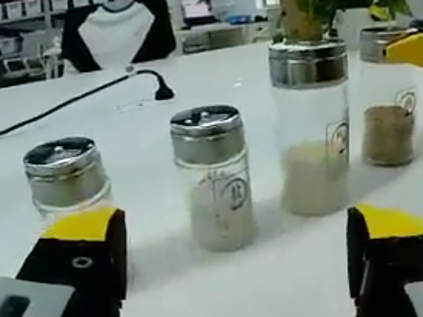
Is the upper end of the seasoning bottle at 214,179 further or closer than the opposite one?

closer

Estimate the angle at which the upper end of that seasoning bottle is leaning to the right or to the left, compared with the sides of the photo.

8° left

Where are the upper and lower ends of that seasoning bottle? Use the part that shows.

204,106 and 225,251

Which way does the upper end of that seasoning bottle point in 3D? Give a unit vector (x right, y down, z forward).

[-0.12, -0.91, -0.39]

